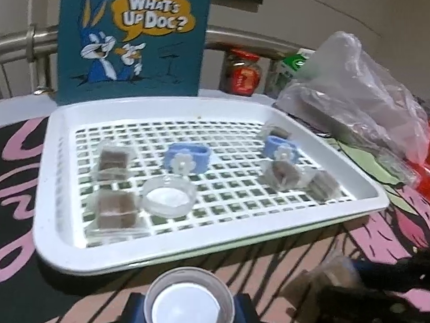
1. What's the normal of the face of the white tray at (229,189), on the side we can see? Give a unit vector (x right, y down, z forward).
(0.18, -0.87, -0.46)
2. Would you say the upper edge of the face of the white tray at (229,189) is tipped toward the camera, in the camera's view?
no
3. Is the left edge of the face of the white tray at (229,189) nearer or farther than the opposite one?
nearer
